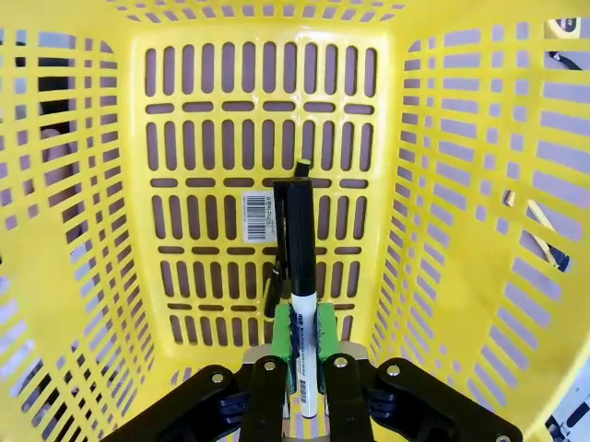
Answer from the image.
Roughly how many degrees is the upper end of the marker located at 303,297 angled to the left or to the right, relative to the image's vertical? Left by 4 deg
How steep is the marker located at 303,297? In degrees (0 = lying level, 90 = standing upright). 7 deg
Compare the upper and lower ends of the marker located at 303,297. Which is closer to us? Upper
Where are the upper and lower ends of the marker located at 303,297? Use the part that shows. 295,178 and 310,417
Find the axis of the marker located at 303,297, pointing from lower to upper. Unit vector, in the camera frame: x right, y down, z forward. [-0.07, -0.97, -0.24]
